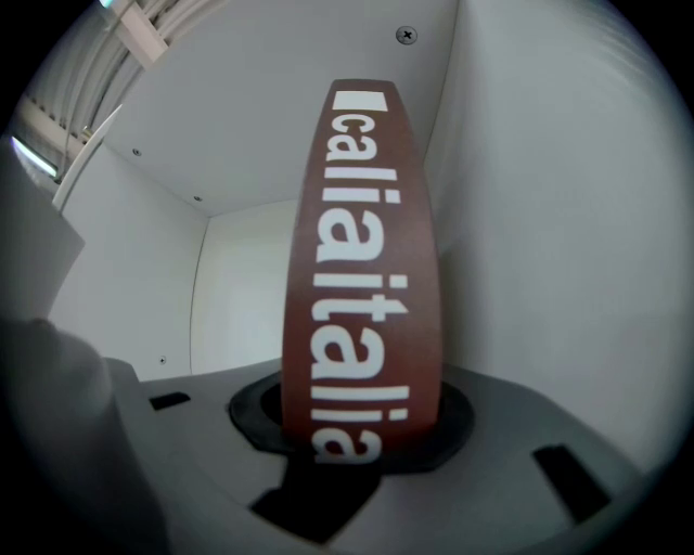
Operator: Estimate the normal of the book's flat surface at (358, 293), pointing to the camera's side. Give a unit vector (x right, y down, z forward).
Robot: [-0.02, -0.20, -0.98]
